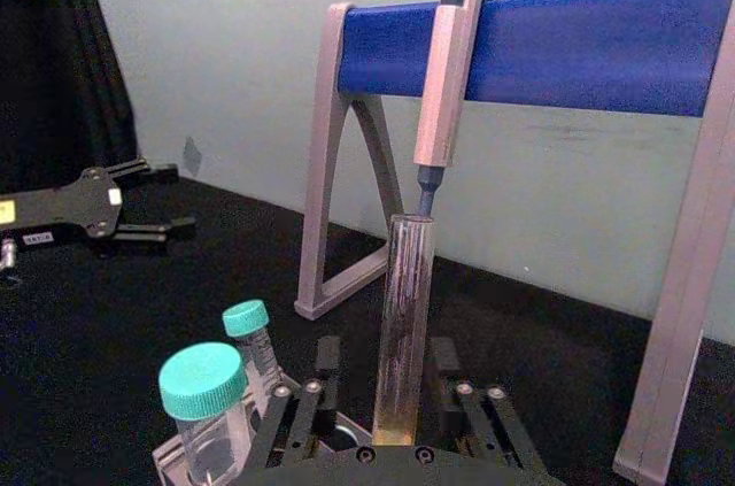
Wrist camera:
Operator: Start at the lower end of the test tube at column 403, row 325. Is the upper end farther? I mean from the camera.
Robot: nope
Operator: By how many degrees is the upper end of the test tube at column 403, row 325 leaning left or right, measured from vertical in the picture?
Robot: 6° right
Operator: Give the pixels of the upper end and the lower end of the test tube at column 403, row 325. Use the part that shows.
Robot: column 414, row 215 and column 391, row 447
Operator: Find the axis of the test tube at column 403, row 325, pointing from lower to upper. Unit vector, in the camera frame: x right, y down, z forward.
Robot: x=0.08, y=-0.97, z=-0.24
